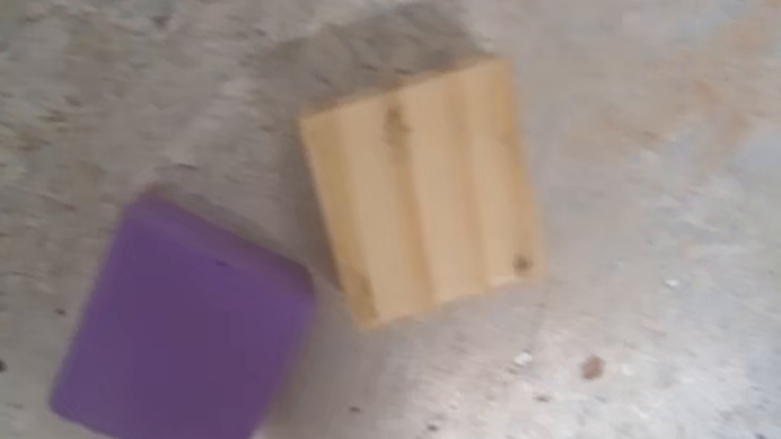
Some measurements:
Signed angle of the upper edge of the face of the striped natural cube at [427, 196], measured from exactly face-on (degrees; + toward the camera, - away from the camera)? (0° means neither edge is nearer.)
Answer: 13
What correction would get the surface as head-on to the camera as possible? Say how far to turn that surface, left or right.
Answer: turn it left by 10 degrees
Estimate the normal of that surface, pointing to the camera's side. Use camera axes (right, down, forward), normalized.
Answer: (0.13, 0.25, -0.96)
